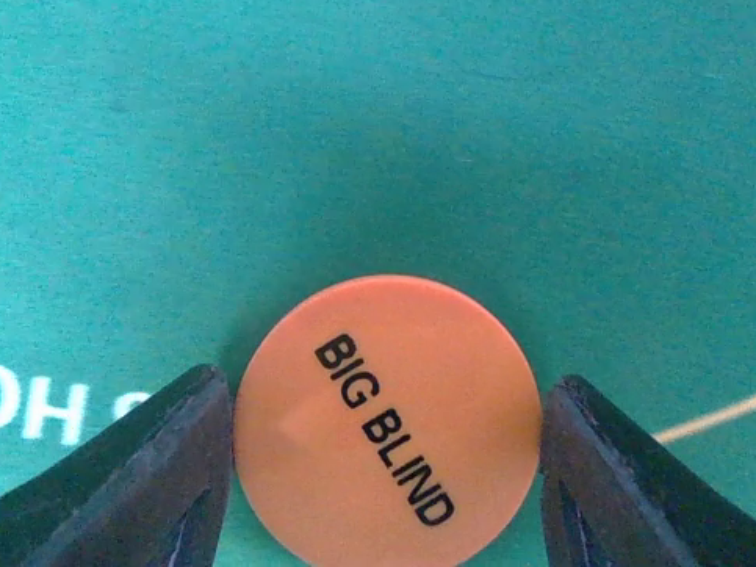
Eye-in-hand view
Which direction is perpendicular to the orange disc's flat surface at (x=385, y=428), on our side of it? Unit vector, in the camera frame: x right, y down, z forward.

(0.02, 0.11, -0.99)

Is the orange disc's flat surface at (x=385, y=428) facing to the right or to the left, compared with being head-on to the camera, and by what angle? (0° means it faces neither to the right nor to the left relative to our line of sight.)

2° right

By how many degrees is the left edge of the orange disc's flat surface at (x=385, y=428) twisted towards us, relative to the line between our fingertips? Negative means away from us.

3

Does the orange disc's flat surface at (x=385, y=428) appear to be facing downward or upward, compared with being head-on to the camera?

down

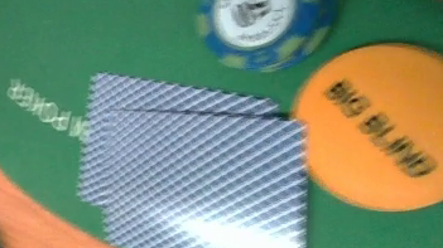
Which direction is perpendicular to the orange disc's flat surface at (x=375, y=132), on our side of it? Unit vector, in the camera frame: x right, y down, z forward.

(-0.48, 0.05, -0.87)

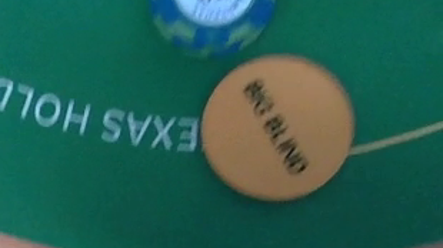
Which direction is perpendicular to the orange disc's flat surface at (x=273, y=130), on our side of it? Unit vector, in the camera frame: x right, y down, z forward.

(0.24, -0.17, -0.96)

